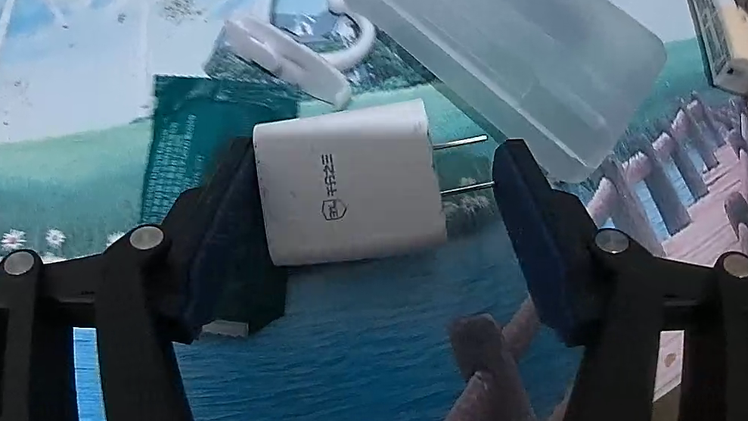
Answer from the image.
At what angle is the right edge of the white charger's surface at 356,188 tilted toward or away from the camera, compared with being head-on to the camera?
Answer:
toward the camera by 5 degrees
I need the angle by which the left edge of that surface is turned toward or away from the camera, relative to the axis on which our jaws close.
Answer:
away from the camera by 4 degrees
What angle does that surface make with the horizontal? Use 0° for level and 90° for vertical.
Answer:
12 degrees
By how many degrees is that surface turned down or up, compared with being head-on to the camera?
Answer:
up by 10 degrees
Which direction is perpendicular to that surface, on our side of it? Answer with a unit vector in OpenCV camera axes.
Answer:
[-0.06, -0.13, -0.99]
